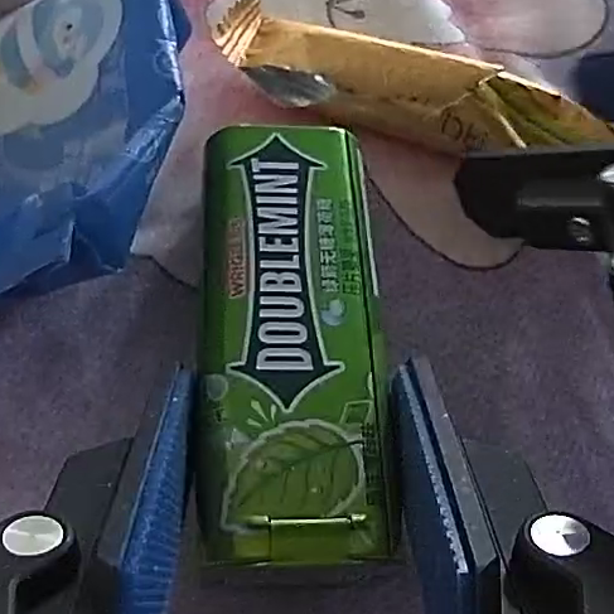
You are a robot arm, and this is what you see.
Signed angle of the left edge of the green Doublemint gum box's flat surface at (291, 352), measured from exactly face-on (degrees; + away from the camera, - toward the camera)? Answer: -4
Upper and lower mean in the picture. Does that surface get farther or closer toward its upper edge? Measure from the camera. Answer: farther
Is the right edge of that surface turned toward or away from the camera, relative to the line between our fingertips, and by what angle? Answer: 2° away from the camera
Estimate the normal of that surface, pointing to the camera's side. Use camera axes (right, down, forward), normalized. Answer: (0.07, -0.47, -0.88)
